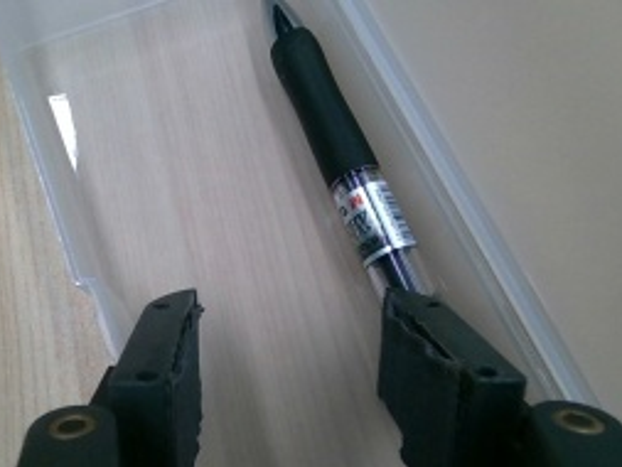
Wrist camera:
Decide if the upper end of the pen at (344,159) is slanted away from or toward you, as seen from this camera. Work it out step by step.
Ends: upper (274,4); lower (408,302)
Axis, lower to upper (right, down, forward): [-0.36, -0.87, 0.33]
Result: away from me
